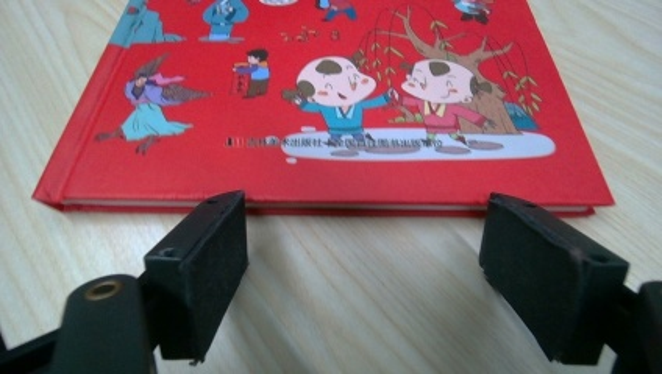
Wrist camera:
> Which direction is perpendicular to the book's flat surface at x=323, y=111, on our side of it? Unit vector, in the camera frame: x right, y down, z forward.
x=0.00, y=-0.48, z=-0.88
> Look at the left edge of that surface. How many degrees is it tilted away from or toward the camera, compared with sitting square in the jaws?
1° away.
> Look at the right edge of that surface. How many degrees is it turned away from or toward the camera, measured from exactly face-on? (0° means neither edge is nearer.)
2° toward.
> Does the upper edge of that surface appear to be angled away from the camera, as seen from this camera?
Yes.
